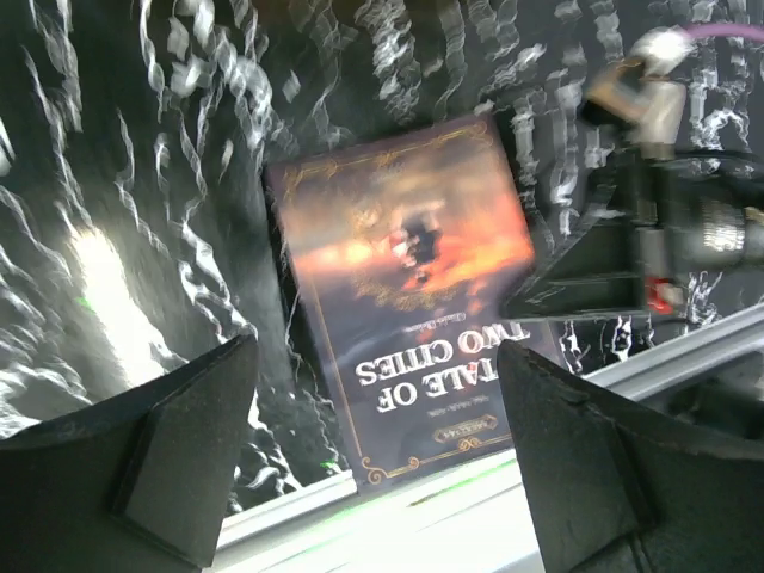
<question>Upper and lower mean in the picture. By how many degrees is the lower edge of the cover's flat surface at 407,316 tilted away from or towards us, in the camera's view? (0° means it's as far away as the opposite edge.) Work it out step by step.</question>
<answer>Normal (right, down, forward): x=0.03, y=-0.07, z=-1.00
Result: 0 deg</answer>
